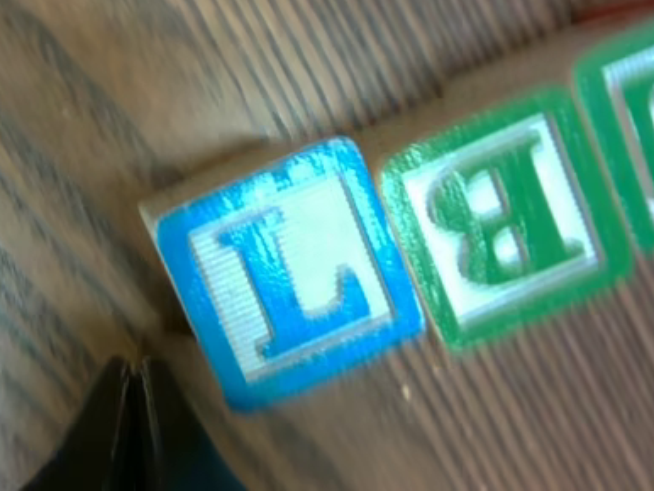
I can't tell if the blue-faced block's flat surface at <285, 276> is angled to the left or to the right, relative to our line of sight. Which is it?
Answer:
to the right
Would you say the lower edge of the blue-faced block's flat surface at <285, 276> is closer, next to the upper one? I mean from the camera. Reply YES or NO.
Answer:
NO
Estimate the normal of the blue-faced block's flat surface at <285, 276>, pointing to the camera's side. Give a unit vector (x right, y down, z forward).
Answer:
[0.34, 0.21, -0.92]
